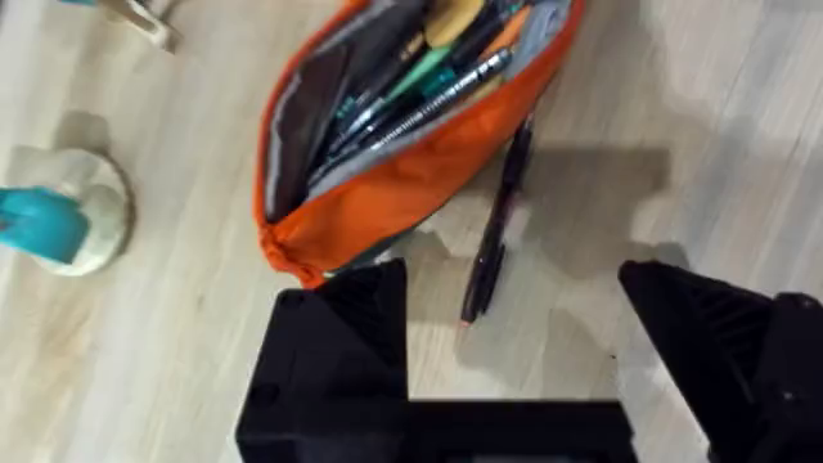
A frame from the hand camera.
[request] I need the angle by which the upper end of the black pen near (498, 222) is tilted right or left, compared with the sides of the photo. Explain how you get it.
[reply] Ends: upper (528, 114); lower (470, 327)
Result: right by 15 deg
